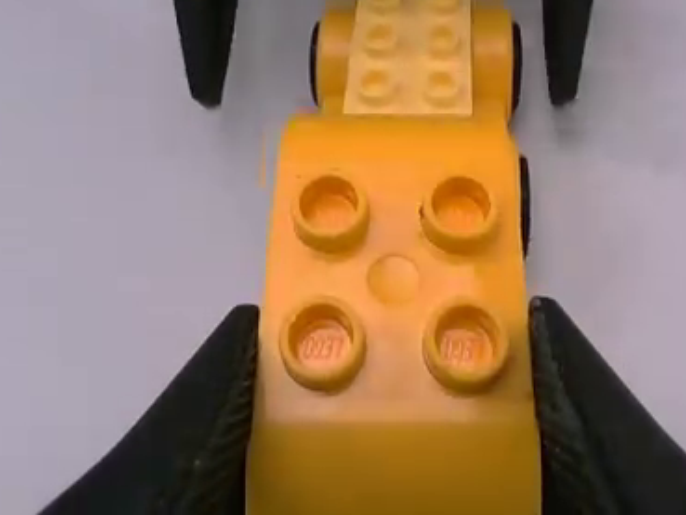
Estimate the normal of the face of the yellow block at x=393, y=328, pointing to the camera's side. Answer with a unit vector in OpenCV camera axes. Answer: x=-0.08, y=-0.32, z=-0.95
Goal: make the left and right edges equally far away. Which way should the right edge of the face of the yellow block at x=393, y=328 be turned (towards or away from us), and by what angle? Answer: turn it 1 degree away from us
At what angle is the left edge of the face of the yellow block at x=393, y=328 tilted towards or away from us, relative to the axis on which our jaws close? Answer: 1 degree away
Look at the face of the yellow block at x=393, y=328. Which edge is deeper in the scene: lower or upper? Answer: upper
